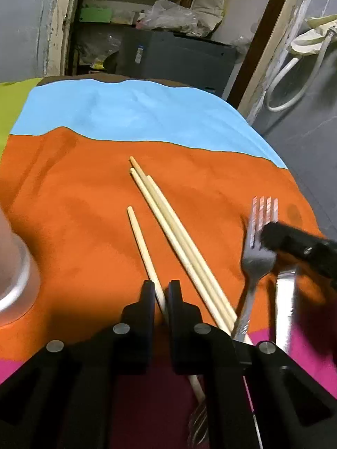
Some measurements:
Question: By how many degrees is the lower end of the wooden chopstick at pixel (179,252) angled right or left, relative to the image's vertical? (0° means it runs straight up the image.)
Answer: 30 deg right

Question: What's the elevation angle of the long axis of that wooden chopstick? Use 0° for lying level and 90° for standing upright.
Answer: 1 deg

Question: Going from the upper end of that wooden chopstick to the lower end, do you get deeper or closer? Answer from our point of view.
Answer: closer

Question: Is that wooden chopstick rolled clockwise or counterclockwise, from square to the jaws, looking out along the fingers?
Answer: counterclockwise

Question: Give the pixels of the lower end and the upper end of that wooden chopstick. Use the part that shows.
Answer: (227,335) and (131,168)

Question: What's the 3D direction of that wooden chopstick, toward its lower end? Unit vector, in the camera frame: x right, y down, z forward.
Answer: [0.46, 0.79, -0.40]

